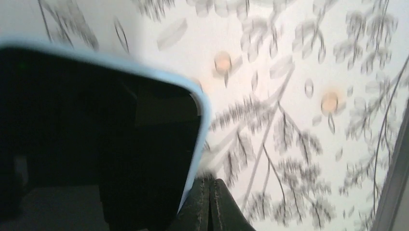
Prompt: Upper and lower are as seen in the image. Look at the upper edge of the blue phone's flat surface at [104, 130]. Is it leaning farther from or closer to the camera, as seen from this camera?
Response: closer to the camera

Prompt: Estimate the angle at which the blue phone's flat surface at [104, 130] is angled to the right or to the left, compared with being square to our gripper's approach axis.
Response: 12° to the right

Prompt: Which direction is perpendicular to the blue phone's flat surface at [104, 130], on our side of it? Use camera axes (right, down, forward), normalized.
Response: (0.19, 0.19, -0.97)

